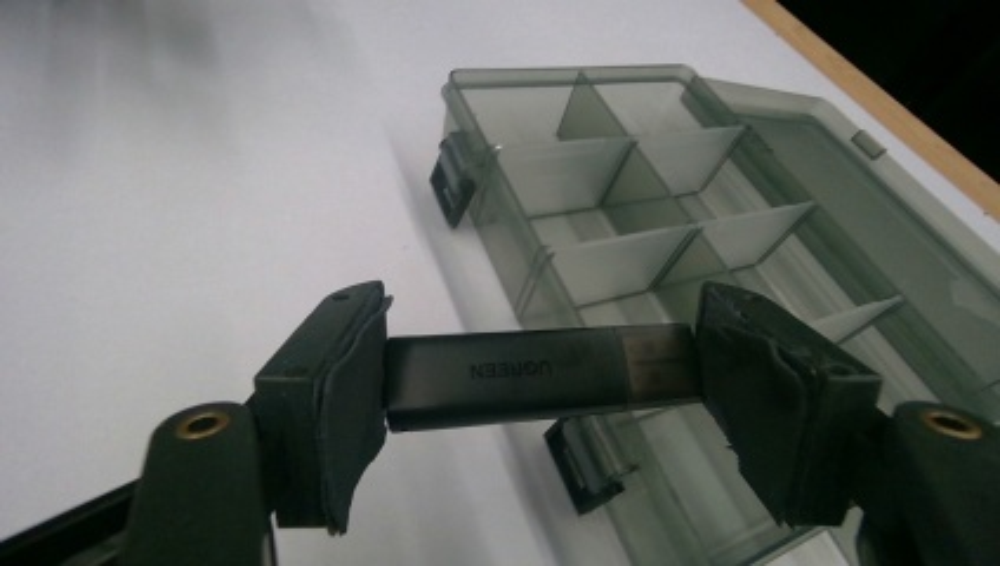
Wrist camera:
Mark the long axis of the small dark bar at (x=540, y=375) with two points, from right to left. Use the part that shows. (x=699, y=362) and (x=386, y=388)
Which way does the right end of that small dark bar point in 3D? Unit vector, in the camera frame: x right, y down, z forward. (1.00, -0.07, 0.05)
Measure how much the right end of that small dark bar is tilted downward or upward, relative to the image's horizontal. 5° up.
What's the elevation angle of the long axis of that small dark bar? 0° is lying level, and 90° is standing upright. 12°.
